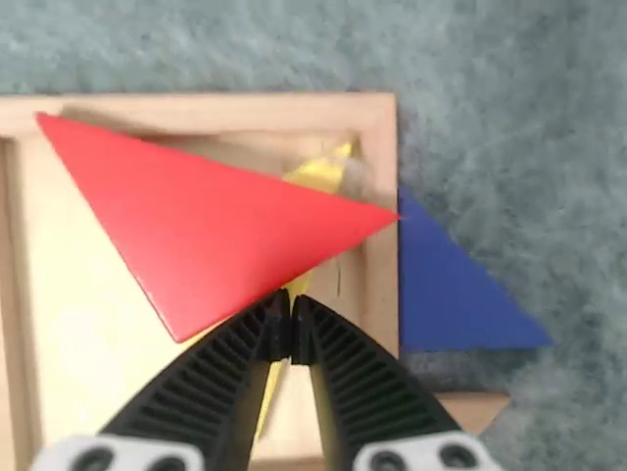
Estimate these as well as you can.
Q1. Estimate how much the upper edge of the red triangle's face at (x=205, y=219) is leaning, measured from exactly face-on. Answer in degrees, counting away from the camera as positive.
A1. 0

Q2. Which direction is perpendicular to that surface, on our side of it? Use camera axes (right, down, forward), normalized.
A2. (0.05, 0.03, -1.00)

